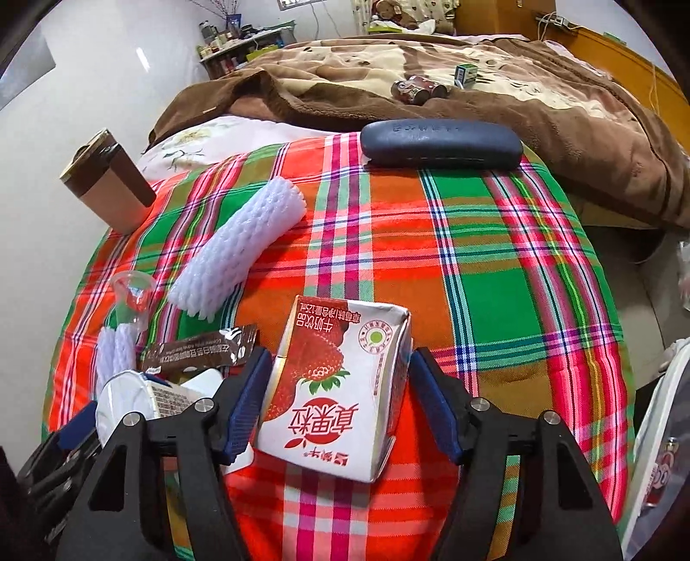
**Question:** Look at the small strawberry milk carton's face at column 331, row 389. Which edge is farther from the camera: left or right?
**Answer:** The left edge

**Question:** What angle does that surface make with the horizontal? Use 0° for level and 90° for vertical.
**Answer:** 4 degrees

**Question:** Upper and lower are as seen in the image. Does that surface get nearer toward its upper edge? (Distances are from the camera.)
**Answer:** No

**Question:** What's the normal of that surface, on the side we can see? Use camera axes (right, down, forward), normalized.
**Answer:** (-0.25, -0.51, -0.82)

